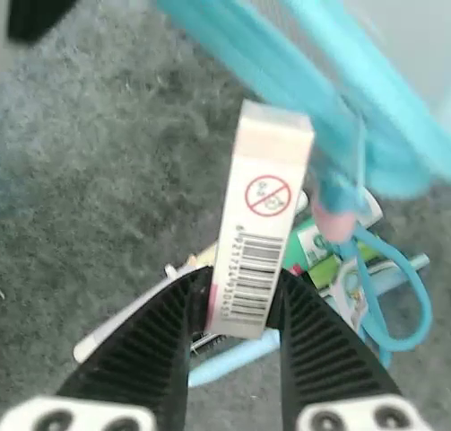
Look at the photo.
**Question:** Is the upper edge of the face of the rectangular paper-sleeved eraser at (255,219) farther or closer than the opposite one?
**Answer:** Closer.

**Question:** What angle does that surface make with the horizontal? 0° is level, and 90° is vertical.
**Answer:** 21°.

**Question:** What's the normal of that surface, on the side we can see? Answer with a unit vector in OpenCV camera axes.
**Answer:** (-0.06, 0.50, -0.87)

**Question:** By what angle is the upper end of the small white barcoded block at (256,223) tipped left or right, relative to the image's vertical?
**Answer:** Right by 13°.

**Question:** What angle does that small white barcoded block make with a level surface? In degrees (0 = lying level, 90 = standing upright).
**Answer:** 20°.

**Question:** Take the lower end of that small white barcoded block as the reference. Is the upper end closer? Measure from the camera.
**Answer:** Yes.

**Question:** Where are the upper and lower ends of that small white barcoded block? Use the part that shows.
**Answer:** (282,109) and (228,338)

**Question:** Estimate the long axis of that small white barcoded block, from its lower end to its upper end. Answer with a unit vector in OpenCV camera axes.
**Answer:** (0.16, -0.85, -0.50)

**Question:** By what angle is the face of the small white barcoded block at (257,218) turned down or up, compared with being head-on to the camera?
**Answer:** Down by 30°.

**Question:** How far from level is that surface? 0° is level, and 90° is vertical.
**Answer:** 21°.

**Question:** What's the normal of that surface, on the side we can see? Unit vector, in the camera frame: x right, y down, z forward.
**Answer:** (-0.05, 0.50, -0.87)

